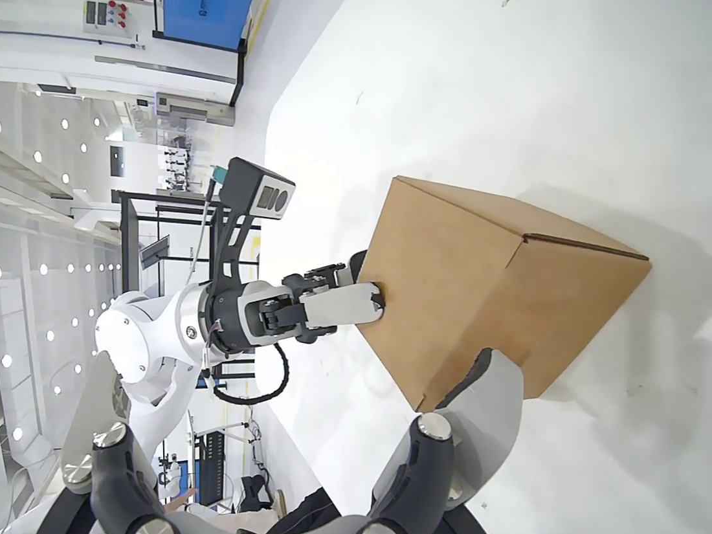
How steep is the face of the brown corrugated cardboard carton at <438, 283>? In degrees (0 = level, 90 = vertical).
4 degrees.
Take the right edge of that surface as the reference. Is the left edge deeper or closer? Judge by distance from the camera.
Deeper.
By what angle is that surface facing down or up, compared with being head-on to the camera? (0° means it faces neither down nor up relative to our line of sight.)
0 degrees.
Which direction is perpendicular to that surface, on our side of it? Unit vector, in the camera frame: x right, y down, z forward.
[-0.85, -0.01, -0.53]
